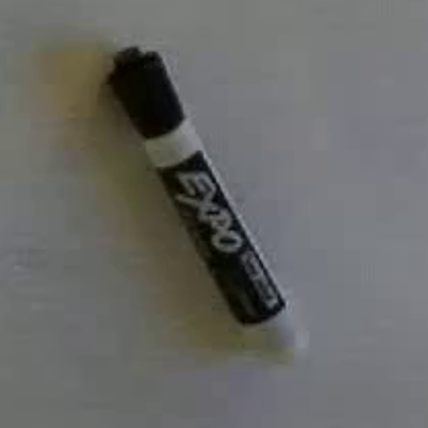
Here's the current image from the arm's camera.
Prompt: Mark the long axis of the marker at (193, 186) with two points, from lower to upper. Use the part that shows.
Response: (267, 325) and (121, 49)

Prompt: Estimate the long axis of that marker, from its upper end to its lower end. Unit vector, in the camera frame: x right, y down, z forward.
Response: (0.42, 0.83, 0.38)

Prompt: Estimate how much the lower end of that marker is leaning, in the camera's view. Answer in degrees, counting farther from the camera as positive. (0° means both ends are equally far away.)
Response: 21

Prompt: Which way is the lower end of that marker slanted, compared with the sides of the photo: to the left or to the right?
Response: right

